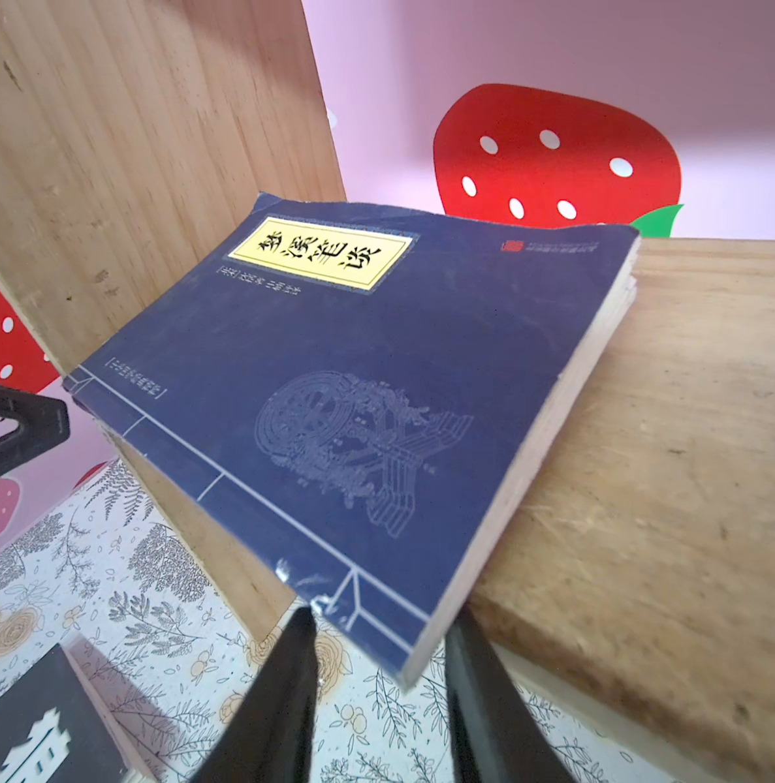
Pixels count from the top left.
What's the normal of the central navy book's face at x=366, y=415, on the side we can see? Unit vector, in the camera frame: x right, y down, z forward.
(-0.26, -0.67, -0.70)
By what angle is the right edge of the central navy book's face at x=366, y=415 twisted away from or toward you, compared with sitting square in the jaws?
16 degrees toward
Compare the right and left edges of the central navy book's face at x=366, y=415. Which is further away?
left
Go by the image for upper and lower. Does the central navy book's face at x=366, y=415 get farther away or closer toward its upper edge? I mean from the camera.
farther away
